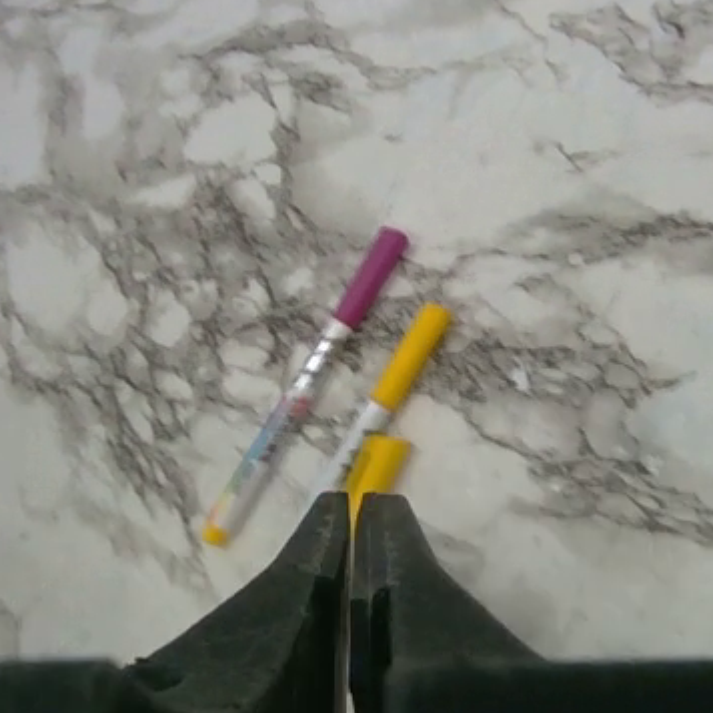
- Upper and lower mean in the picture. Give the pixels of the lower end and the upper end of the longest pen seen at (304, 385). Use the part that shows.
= (207, 542) and (399, 230)
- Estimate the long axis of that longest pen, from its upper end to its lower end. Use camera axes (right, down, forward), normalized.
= (-0.52, 0.85, -0.03)
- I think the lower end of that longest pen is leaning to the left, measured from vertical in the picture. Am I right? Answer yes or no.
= Yes.
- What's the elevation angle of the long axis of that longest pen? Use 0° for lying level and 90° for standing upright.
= 1 degree.
